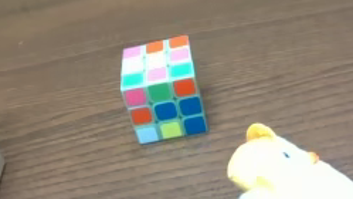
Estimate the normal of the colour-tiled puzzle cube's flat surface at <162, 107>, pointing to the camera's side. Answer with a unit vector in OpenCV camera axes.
x=0.05, y=0.62, z=-0.78
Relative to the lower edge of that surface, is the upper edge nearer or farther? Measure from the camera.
nearer
